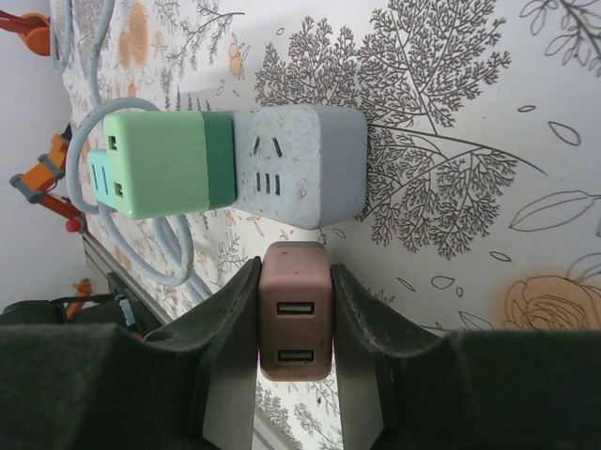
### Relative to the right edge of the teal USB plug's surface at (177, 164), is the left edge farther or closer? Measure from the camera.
closer

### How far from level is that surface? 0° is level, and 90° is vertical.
88 degrees

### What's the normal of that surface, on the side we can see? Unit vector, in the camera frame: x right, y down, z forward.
(0.62, 0.21, -0.76)

